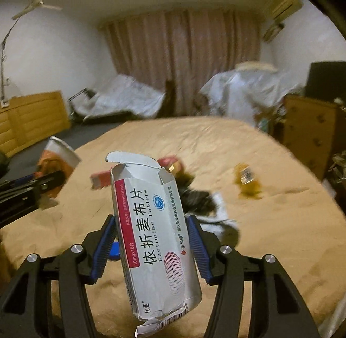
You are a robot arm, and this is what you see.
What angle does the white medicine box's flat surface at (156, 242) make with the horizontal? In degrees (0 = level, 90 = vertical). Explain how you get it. Normal (right, down, forward): [0.57, -0.51, -0.65]
Up: [-0.05, -0.89, -0.44]
Result: 45°
